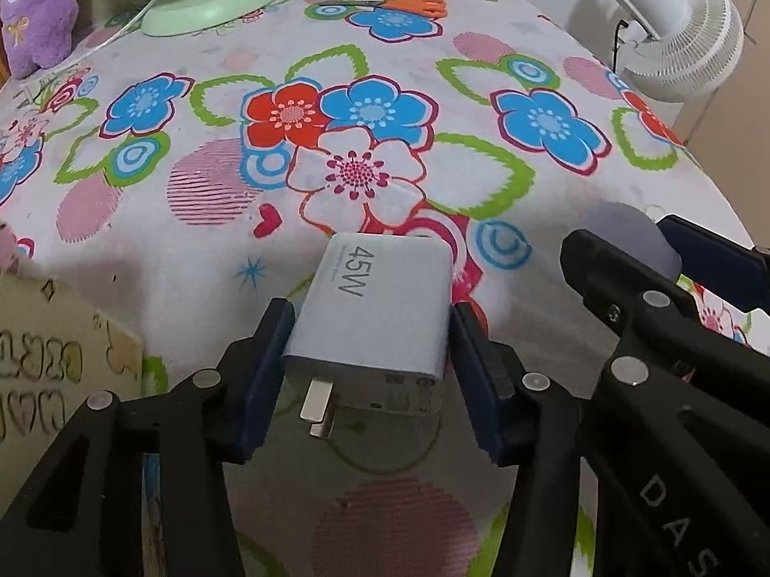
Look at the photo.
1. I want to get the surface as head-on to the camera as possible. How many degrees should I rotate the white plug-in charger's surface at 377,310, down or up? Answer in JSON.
{"turn": "down", "degrees": 36}
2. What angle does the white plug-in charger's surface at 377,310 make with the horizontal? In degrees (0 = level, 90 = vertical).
14 degrees.
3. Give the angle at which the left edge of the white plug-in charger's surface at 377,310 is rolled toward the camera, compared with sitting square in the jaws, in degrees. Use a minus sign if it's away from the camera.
-4
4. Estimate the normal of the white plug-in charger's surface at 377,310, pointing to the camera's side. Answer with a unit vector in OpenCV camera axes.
x=-0.02, y=-0.63, z=-0.77
